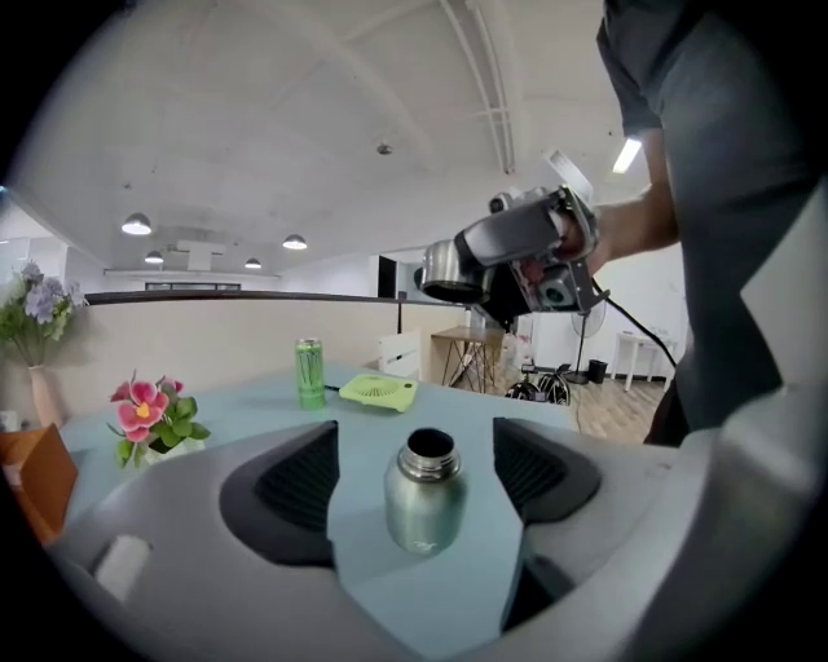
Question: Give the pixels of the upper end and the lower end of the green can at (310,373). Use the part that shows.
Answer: (308,339) and (313,408)

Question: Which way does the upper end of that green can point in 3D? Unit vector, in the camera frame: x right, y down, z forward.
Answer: x=0.05, y=-0.99, z=-0.13

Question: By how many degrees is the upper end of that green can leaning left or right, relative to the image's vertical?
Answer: left by 4 degrees

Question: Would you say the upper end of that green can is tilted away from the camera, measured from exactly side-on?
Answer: no

